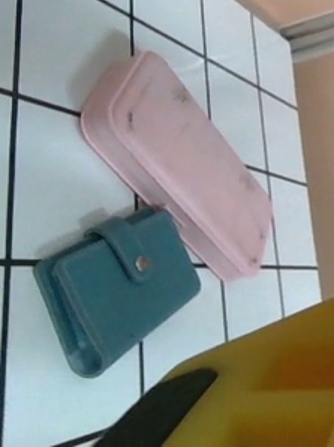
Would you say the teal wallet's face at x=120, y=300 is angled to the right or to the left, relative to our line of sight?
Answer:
Right.
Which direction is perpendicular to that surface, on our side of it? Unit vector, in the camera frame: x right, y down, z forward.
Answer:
x=0.76, y=-0.24, z=-0.60
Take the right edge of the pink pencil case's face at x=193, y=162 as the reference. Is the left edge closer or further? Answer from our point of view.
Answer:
Closer.
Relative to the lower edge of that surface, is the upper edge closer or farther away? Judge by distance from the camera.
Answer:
Farther away.
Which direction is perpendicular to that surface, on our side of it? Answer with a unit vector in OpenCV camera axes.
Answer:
x=0.79, y=-0.18, z=-0.59
